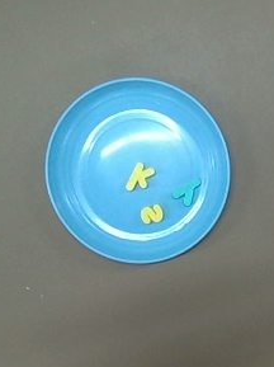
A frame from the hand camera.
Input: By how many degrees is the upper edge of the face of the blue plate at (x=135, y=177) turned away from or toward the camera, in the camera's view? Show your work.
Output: Normal (right, down, forward): (-0.08, 0.01, -1.00)
Result: 0°
